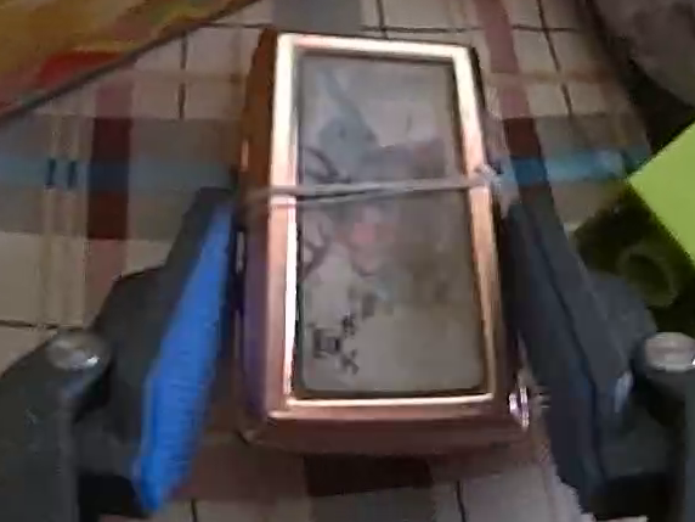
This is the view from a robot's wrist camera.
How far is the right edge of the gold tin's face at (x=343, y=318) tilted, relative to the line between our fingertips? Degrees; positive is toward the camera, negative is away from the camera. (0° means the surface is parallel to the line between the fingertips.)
-7
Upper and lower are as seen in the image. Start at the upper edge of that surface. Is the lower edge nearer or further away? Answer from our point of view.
Nearer.
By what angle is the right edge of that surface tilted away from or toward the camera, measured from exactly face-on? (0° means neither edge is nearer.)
Away by 6 degrees.
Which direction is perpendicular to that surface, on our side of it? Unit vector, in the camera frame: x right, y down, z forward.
[0.10, -0.41, -0.90]
